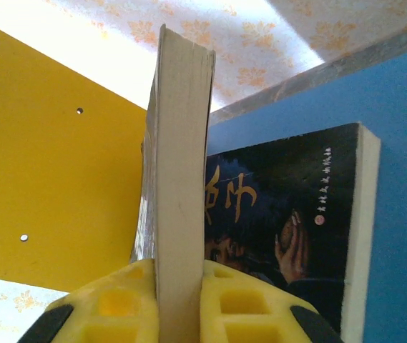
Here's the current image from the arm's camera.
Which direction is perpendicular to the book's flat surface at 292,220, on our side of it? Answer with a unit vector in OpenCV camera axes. x=-0.78, y=-0.34, z=-0.53
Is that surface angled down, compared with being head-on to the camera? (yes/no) No
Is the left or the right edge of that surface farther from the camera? Left
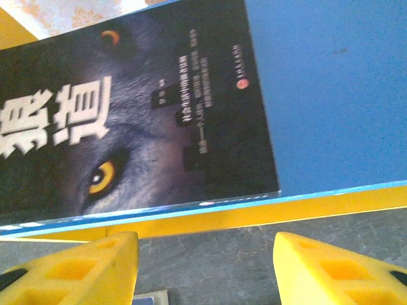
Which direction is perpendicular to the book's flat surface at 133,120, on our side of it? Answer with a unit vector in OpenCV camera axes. x=-0.26, y=-0.31, z=-0.92
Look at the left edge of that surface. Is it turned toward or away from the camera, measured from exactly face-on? Away
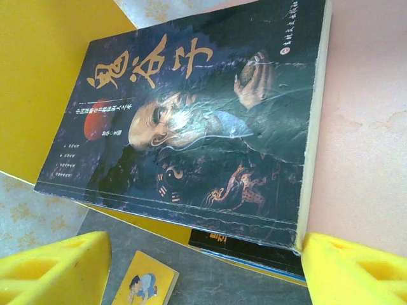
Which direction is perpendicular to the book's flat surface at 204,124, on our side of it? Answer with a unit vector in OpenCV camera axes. x=-0.52, y=-0.36, z=-0.78
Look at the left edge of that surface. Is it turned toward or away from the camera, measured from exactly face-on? Away
